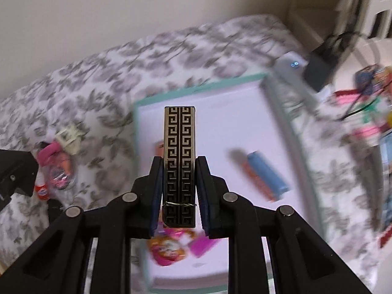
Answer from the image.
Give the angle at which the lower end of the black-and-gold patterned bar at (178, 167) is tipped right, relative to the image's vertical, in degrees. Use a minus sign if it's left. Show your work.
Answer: Ends: lower (176, 227); upper (180, 105)
Result: -2
